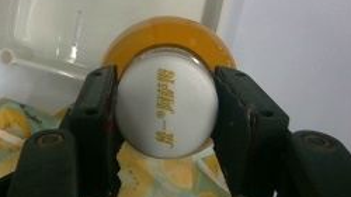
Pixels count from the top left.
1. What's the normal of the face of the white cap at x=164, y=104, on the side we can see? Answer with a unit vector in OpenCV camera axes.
[0.02, 0.21, -0.98]
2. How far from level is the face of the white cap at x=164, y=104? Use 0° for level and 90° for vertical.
4 degrees.
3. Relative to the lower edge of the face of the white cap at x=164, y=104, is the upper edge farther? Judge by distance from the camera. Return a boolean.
False
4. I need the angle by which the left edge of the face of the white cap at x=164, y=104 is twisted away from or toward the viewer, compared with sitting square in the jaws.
Away by 6 degrees.
